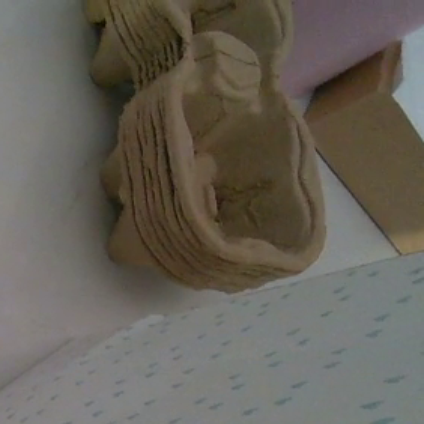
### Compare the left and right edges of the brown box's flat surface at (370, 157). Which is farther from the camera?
The left edge

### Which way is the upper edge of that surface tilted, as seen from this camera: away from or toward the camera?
Toward the camera

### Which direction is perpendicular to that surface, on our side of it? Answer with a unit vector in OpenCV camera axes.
x=-0.30, y=0.63, z=-0.72

